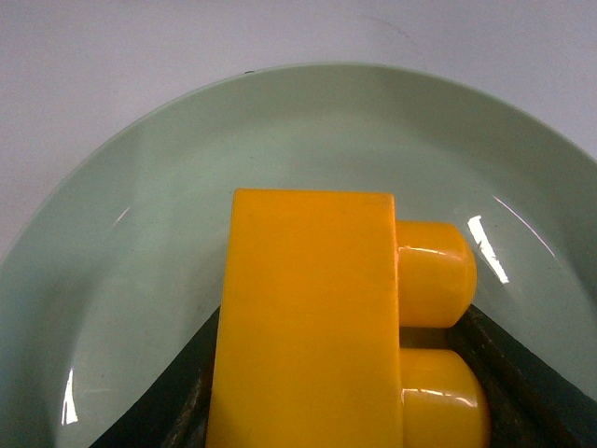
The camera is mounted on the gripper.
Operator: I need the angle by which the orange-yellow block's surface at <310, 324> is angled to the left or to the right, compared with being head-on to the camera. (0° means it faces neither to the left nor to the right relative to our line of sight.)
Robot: to the right by 2 degrees
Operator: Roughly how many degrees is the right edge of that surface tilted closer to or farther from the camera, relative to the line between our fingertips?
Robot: farther from the camera by 3 degrees
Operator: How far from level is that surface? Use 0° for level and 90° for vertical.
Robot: 2 degrees
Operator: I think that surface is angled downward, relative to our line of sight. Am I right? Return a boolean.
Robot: false
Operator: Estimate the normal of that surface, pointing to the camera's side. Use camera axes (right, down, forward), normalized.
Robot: (0.01, -0.40, -0.92)
